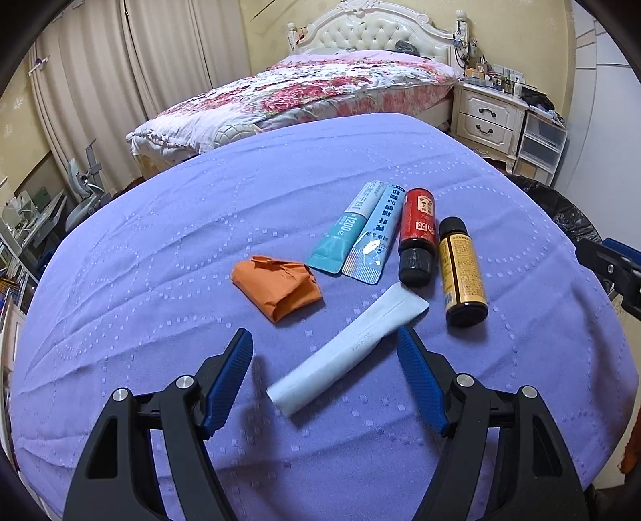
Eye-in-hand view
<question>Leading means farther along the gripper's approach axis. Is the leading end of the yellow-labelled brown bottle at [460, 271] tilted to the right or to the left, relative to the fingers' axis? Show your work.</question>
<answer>Ends: upper [447, 217]; lower [468, 327]
Axis, lower to upper (right, down, forward): (0.19, -0.75, 0.63)
Fingers: (0.00, -0.23, 0.97)
Result: right</answer>
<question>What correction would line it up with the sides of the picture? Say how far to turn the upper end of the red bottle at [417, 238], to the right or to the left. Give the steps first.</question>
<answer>Ends: upper [416, 188]; lower [416, 288]
Result: 0 degrees</answer>
